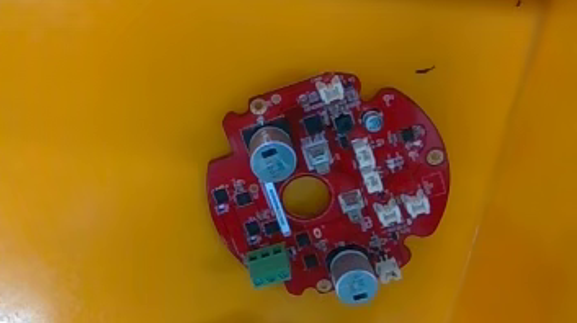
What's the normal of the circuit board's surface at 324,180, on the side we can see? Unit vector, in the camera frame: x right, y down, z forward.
[0.10, 0.44, -0.89]
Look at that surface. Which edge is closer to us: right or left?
Left
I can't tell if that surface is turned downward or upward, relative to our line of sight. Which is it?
Down
